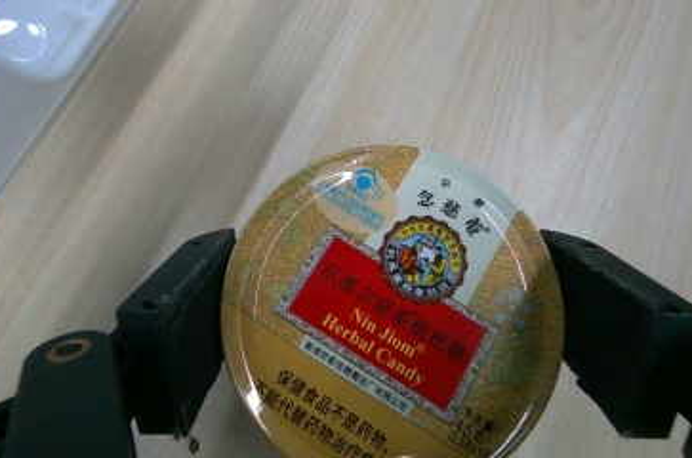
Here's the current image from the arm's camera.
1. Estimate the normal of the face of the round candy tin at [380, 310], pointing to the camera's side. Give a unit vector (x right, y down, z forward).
x=0.00, y=-0.16, z=-0.99
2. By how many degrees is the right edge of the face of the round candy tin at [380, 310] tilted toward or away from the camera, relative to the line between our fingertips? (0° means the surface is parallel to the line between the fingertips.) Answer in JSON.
{"direction": "away", "degrees": 1}
